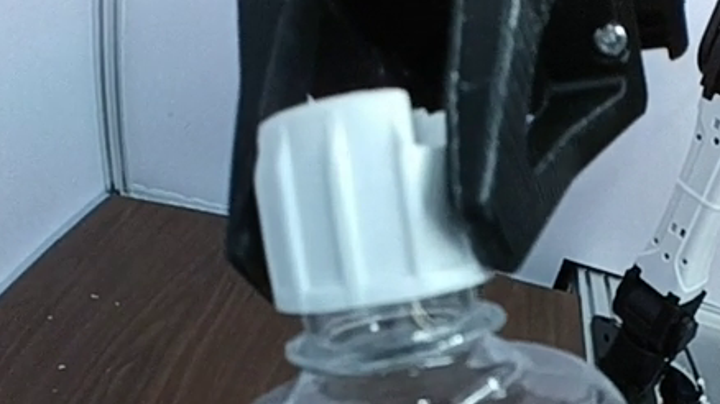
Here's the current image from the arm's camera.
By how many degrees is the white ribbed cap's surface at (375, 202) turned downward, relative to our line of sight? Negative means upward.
-6
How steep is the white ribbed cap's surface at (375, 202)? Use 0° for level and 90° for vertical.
56°.
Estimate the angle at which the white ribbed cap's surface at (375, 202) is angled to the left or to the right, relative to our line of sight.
2° left.
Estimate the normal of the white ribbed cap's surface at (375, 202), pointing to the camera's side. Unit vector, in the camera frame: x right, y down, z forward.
(-0.07, -0.11, -0.99)
